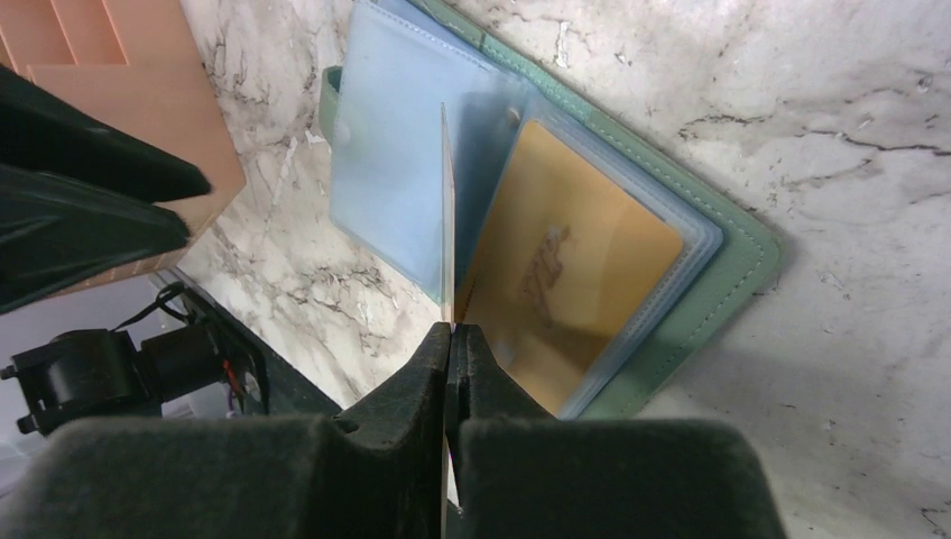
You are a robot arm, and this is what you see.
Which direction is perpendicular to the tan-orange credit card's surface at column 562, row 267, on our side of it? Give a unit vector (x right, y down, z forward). [-0.66, 0.28, -0.69]
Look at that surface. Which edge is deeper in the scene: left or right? left
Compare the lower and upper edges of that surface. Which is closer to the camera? upper
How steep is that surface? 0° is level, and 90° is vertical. 3 degrees
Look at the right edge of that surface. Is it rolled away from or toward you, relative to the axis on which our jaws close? toward
